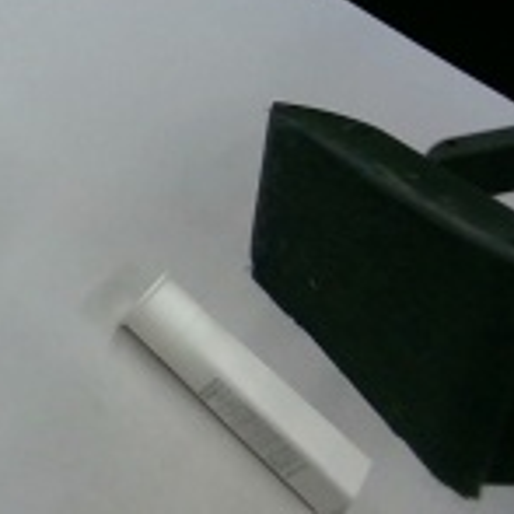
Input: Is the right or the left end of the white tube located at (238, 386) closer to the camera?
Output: the left end
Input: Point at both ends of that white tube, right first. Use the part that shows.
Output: (357, 497) and (137, 292)
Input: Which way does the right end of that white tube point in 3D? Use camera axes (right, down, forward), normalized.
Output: (0.74, 0.66, 0.08)
